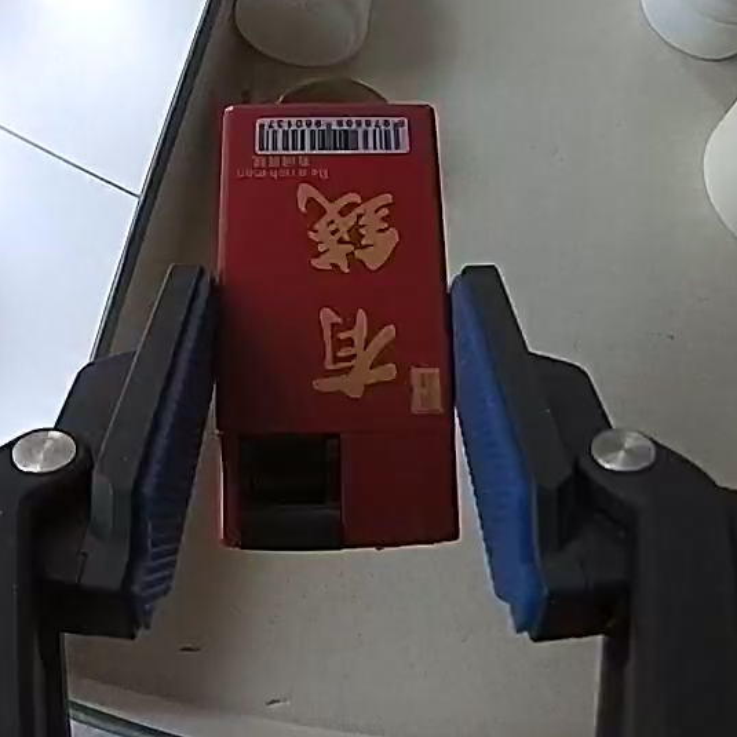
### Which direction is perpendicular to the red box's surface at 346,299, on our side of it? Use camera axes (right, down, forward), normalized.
(0.10, -0.16, -0.98)

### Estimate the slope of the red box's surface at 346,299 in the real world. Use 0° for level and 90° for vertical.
7 degrees

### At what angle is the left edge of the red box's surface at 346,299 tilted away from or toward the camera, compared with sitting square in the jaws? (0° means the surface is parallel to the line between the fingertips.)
Toward by 3 degrees

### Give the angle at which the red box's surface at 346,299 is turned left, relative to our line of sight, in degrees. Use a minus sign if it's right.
-5

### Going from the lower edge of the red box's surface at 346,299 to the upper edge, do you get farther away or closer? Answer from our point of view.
Farther away

